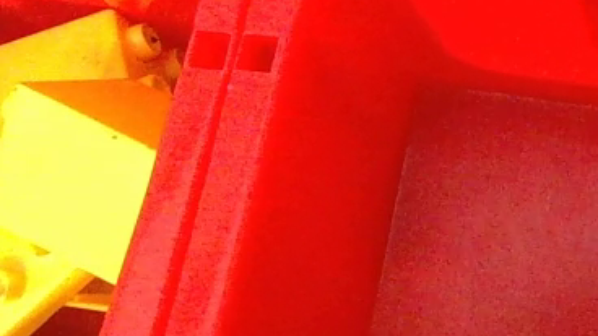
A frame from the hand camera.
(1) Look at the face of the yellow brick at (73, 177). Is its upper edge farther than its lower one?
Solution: no
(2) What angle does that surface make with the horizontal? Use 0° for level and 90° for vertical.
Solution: 23°
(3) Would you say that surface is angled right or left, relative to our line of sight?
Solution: left
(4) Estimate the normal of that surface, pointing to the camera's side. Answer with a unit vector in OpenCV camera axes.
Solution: x=-0.46, y=0.15, z=-0.88
